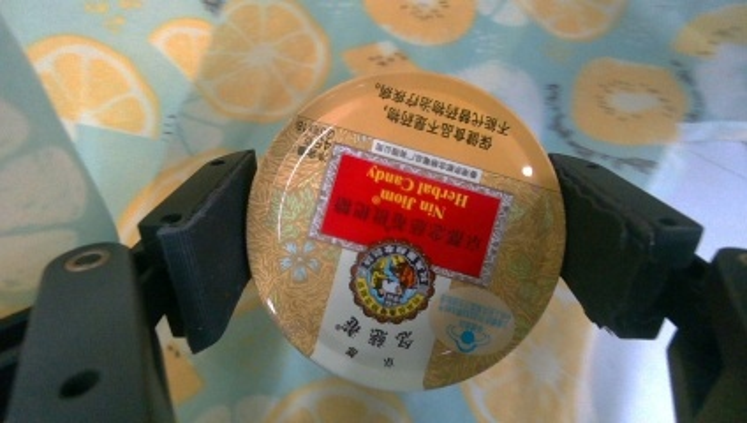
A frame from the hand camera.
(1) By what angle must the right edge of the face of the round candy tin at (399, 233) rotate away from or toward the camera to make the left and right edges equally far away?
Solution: Turn it 5 deg toward the camera.
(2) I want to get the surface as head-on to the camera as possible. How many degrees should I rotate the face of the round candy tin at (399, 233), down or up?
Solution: Turn it 3 deg up.
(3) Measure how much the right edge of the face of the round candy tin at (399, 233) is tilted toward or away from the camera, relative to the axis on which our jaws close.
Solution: 1 deg away from the camera.
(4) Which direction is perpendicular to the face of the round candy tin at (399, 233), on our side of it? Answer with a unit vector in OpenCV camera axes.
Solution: (0.02, -0.01, -1.00)
